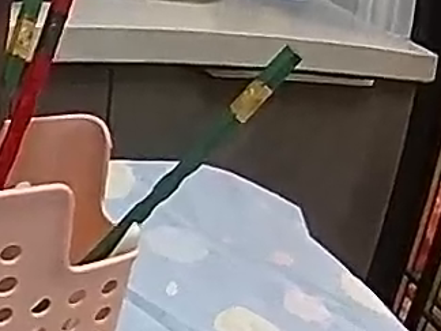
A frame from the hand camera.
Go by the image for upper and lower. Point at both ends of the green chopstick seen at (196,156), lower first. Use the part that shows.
(91,259) and (297,51)
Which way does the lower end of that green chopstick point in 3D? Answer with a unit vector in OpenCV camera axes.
(-0.72, 0.68, 0.15)
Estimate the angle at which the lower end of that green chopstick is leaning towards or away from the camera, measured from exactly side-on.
10° away
